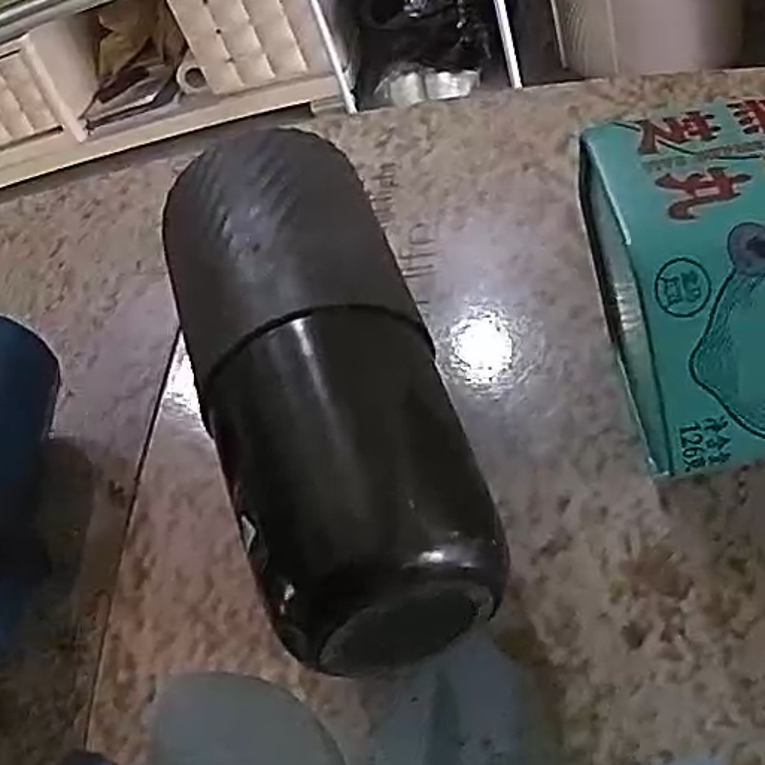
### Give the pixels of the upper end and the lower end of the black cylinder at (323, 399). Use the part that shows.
(240, 134) and (417, 661)

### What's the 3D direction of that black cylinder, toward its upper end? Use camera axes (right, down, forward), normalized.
(-0.30, -0.78, 0.55)

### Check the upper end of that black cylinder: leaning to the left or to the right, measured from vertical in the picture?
To the left

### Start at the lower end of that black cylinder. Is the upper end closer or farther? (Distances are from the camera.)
Farther

